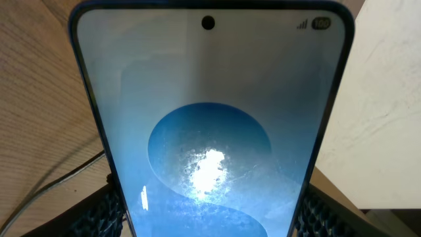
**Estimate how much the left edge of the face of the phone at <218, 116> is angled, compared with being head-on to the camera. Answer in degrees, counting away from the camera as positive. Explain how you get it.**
Normal (right, down, forward): (-0.04, 0.45, -0.89)
Result: 1

